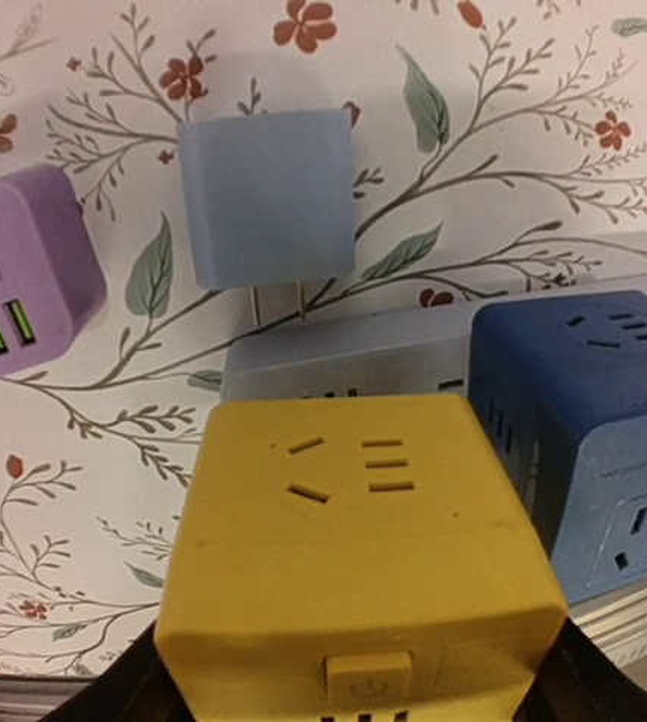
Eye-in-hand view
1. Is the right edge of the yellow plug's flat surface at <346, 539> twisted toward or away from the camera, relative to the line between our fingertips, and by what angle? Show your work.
Normal (right, down, forward): (-0.04, -0.87, -0.49)
Line between the fingertips: (1.00, 0.00, -0.07)
Result: 0°
